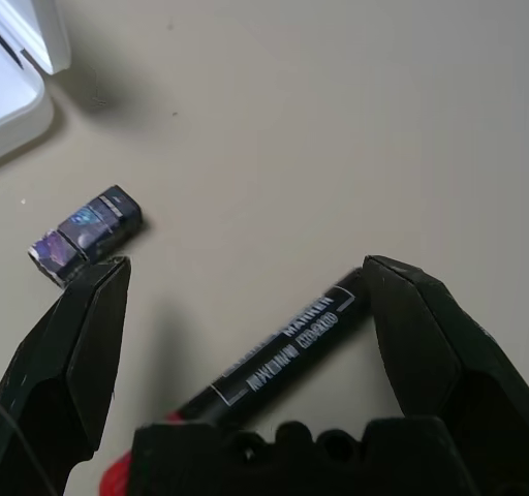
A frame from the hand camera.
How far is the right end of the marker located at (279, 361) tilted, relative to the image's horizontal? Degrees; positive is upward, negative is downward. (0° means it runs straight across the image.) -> 39
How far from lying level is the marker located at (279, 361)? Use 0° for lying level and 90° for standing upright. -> 2 deg.
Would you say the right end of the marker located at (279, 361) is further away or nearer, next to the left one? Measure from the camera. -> Further away.
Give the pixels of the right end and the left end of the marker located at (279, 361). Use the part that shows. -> (373, 283) and (181, 440)
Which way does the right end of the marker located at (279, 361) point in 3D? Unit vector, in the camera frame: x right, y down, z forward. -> x=0.74, y=-0.51, z=0.43
